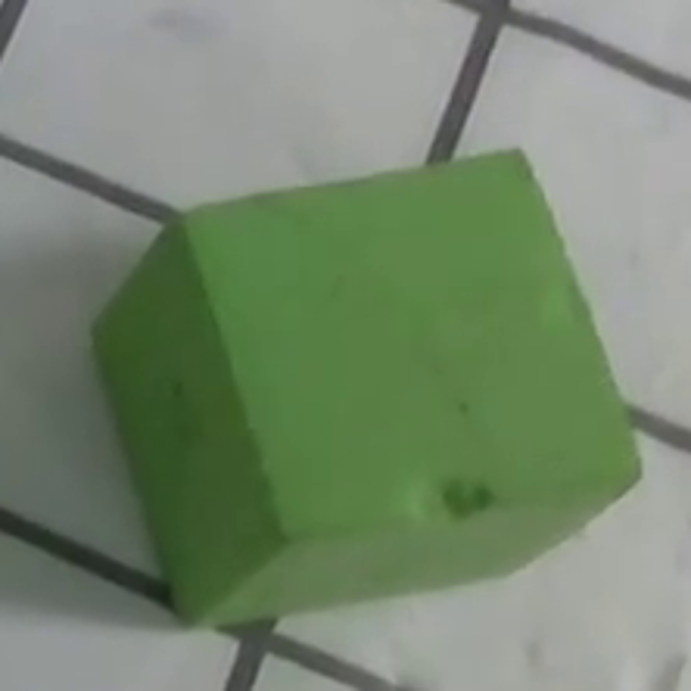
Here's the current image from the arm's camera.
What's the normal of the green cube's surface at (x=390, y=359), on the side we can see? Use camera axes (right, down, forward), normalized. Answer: (0.30, -0.33, -0.89)
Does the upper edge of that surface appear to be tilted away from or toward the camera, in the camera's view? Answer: away from the camera
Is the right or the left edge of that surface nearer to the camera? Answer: the left edge
